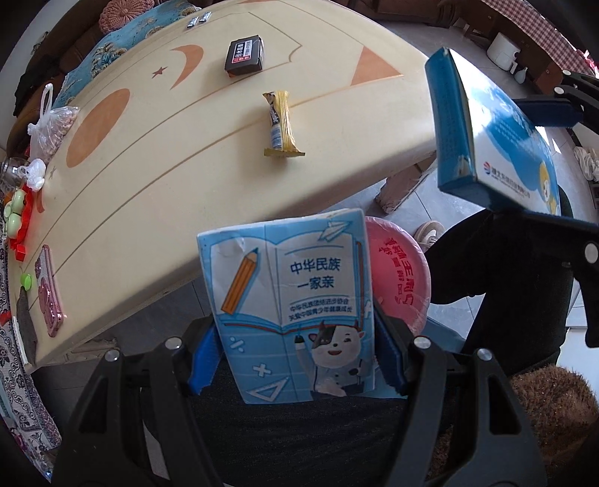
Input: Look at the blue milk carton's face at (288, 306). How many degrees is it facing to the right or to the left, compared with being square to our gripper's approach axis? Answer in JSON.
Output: {"direction": "left", "degrees": 1}
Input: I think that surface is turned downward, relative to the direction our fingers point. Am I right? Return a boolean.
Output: false
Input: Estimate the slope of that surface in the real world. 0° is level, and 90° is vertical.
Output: 18°
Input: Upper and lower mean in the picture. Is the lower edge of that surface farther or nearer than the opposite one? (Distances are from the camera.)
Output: farther
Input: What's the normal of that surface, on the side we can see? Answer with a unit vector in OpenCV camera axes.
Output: x=-0.01, y=0.10, z=-0.99
